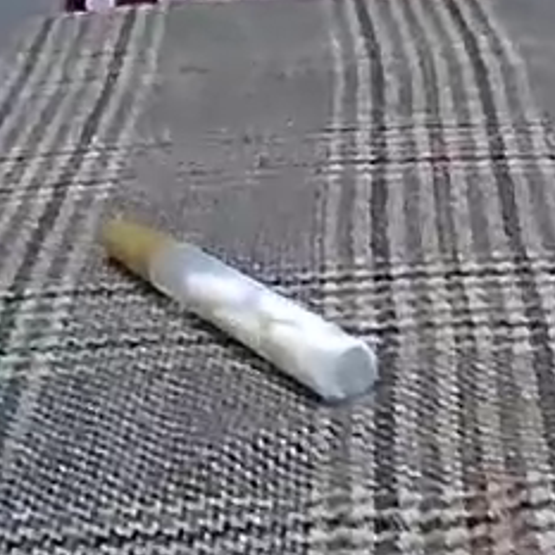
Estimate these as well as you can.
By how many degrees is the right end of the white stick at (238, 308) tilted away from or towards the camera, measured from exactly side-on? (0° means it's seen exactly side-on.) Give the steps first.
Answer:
Ends: right (373, 390); left (100, 230)
Axis, left to right (right, down, forward): [0.55, 0.30, -0.78]
Result: Towards the camera by 53 deg
